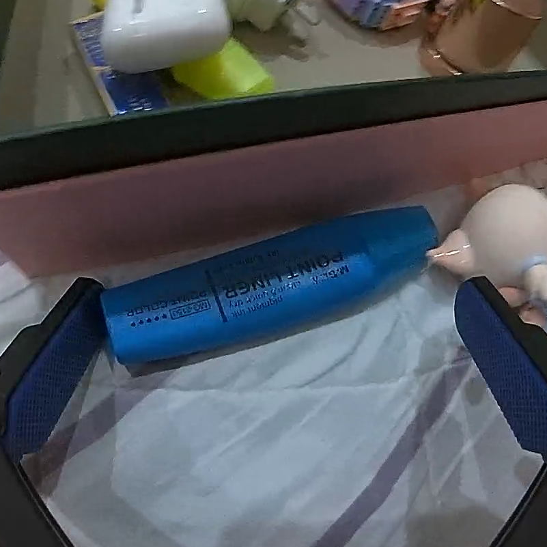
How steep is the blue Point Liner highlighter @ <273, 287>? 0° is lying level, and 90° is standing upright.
3°.
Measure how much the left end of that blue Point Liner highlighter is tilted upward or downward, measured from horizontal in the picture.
18° down.
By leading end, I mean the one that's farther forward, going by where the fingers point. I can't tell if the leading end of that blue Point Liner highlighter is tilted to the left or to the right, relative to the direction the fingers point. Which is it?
Right.
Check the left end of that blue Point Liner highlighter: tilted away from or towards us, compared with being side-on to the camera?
Towards.
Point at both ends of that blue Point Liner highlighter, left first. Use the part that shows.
<107, 334> and <435, 226>
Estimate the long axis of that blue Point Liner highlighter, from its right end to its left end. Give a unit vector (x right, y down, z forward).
[-0.92, 0.30, -0.24]
